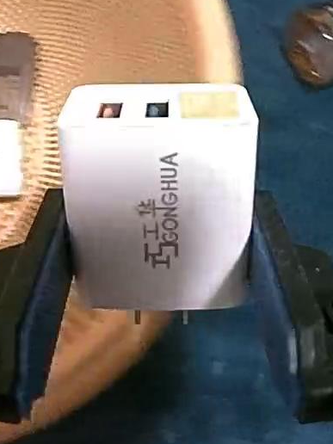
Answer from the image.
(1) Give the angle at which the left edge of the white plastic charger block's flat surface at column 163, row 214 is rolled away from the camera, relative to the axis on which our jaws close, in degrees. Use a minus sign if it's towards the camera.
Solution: 1
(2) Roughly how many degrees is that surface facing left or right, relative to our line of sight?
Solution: 1° left.
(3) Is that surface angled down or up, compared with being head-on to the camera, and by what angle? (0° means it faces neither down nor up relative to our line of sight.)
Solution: 30° down.
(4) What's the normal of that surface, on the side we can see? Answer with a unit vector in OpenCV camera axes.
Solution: [-0.01, 0.52, -0.86]
